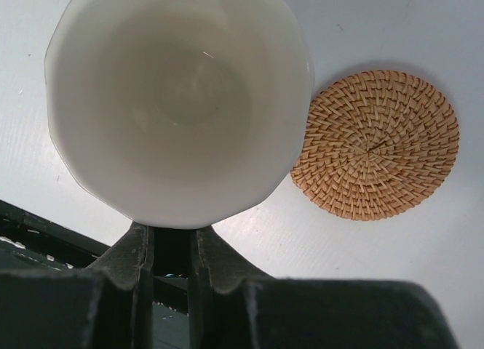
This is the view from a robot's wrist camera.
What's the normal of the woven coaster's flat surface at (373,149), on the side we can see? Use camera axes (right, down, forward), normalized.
(0.02, 0.30, -0.95)

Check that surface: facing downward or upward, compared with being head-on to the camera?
Down

